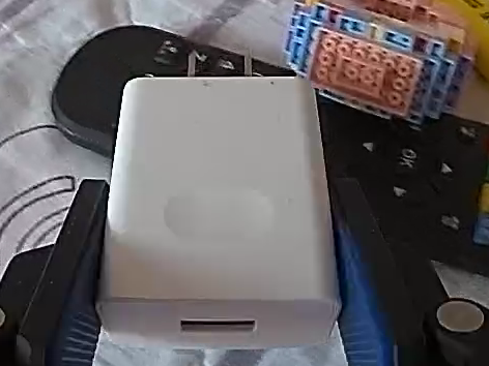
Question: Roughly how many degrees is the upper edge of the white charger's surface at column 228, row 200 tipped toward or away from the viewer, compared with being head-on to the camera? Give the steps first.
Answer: Normal (right, down, forward): [0.00, -0.59, -0.81]
Result: Away by 34°

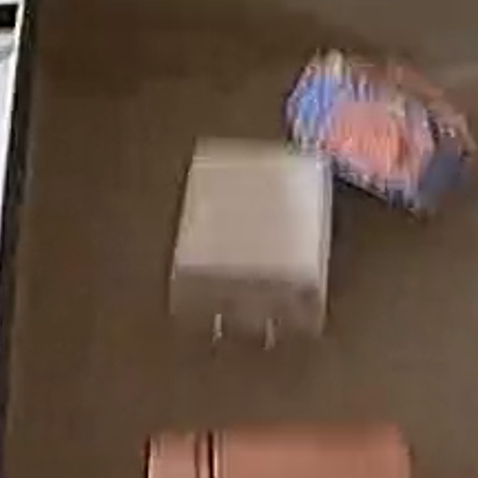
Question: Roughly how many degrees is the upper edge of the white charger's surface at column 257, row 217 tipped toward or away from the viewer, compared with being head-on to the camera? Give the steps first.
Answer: Normal (right, down, forward): [-0.04, -0.73, -0.68]
Result: Away by 48°

